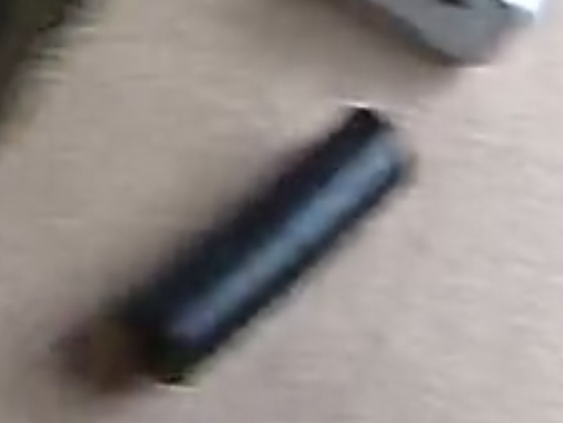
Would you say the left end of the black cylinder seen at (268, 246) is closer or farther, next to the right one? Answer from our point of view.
closer
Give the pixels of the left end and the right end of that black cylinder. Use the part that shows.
(138, 356) and (392, 130)
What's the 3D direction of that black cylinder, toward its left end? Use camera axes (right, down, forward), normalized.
x=-0.68, y=0.57, z=-0.46
